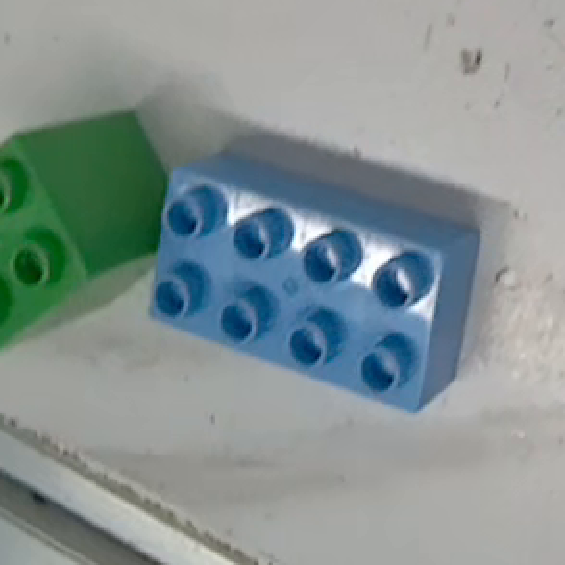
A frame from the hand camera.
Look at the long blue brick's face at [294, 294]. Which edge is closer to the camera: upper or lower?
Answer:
the upper edge
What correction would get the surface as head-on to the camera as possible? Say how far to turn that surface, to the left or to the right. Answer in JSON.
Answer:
{"turn": "right", "degrees": 29}
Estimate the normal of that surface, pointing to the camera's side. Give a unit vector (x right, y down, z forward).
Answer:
[-0.48, 0.16, -0.86]
